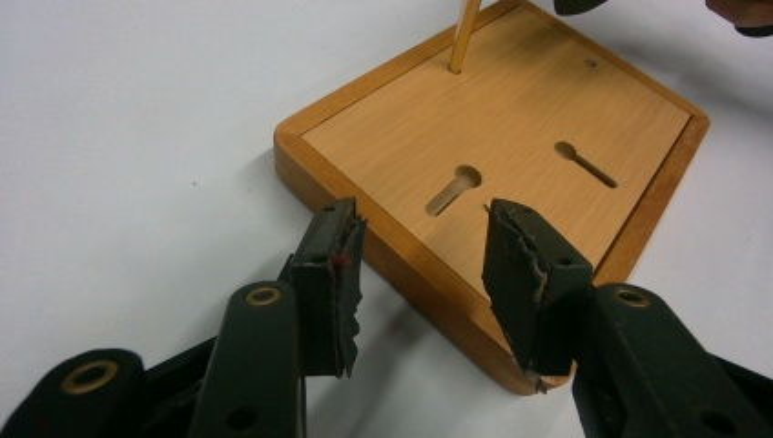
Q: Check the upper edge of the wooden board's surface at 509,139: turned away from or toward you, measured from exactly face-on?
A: Away.
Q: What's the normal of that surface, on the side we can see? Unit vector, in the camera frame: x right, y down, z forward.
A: x=0.19, y=-0.51, z=-0.84
